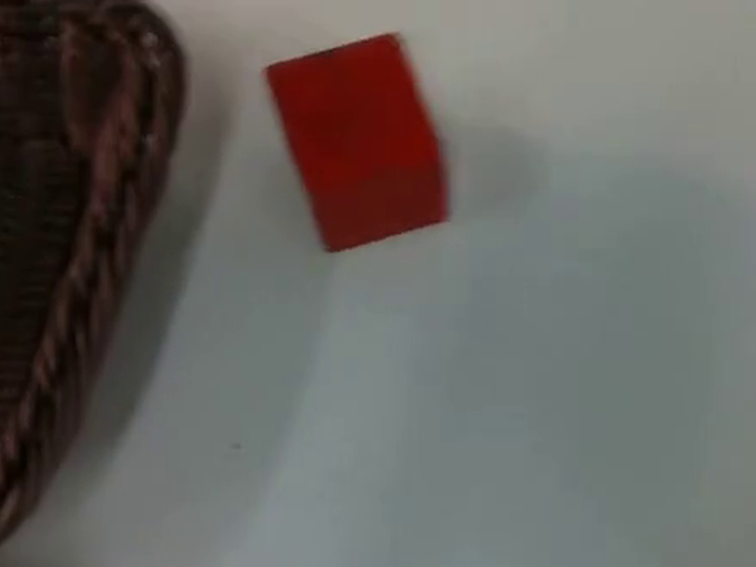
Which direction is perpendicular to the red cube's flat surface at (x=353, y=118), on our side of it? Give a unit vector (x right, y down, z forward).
x=-0.05, y=-0.38, z=-0.92

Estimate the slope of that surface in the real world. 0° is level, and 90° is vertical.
2 degrees

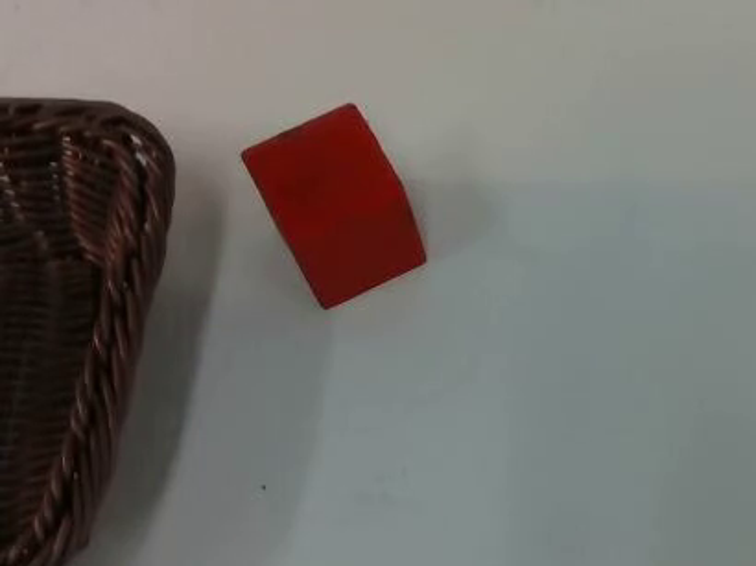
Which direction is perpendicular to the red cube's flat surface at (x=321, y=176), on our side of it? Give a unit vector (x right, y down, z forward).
x=-0.17, y=-0.51, z=-0.84

